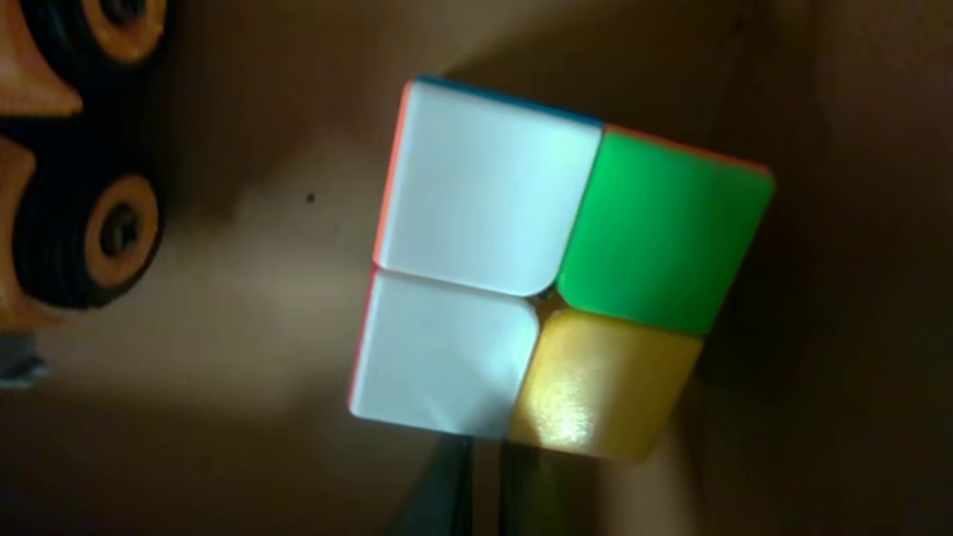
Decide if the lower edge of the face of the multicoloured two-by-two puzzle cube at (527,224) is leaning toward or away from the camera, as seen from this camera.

Away.

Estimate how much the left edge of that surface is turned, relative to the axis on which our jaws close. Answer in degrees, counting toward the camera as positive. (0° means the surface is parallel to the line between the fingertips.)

1

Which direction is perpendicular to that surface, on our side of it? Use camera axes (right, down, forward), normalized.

x=0.01, y=0.34, z=-0.94

